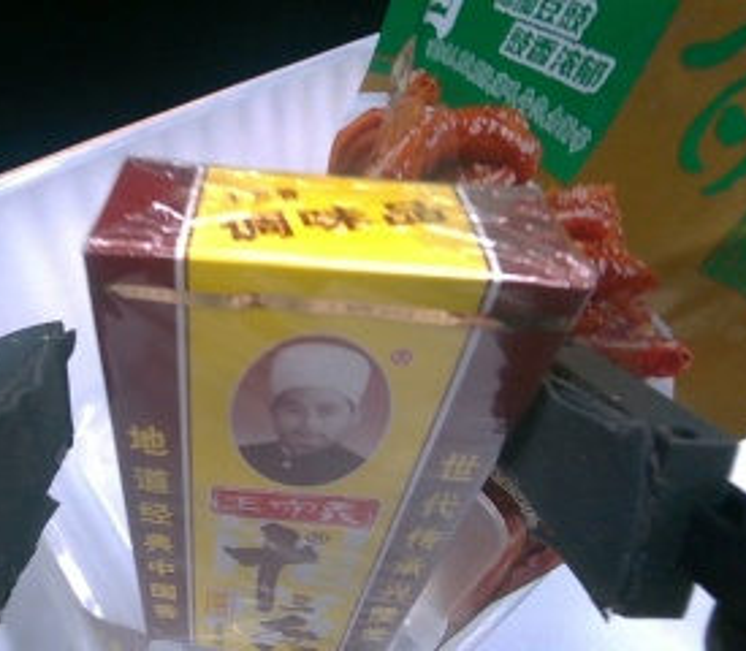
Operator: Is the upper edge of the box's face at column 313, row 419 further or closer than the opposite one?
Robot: closer
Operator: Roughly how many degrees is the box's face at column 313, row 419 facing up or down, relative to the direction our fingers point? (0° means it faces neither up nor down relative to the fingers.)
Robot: 24° down
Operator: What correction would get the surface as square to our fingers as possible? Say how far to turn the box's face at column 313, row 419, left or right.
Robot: turn it 4° right
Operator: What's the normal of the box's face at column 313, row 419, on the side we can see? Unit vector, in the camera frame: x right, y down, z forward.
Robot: x=0.11, y=0.67, z=-0.74
